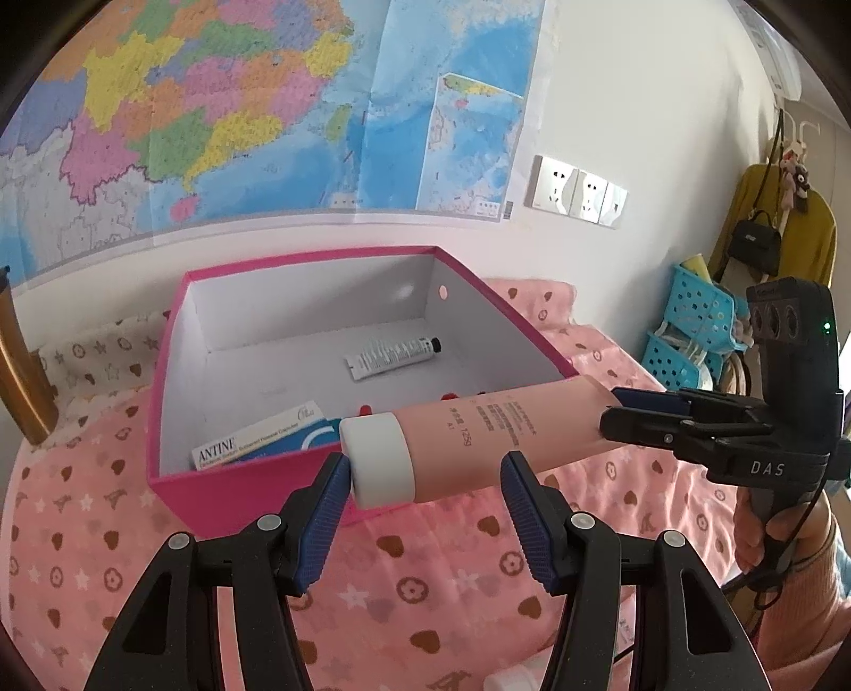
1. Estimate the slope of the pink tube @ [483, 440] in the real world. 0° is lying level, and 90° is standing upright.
3°
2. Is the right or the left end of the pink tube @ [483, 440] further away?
right
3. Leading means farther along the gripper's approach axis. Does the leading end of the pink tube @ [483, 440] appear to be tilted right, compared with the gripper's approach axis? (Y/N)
Y
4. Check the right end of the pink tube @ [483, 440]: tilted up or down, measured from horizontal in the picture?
up
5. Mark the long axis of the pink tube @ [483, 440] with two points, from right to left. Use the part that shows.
[617, 400] and [346, 470]
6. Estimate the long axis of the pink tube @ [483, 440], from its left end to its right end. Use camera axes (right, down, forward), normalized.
x=0.91, y=-0.08, z=0.41
